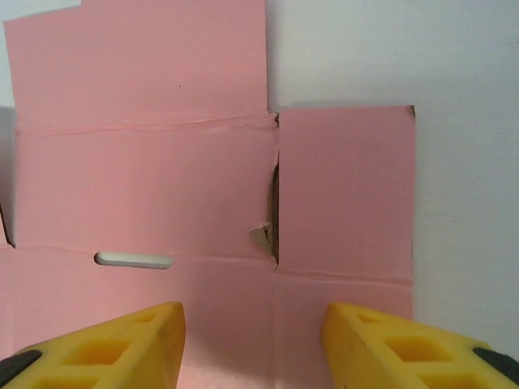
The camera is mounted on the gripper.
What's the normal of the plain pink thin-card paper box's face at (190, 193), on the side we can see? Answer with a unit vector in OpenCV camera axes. [-0.26, 0.03, -0.97]
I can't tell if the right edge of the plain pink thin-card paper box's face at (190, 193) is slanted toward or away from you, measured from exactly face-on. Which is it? Toward
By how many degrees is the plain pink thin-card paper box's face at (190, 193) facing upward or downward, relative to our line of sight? Down by 2 deg
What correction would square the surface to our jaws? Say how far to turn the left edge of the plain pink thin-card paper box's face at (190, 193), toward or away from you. Turn it toward me by 14 deg
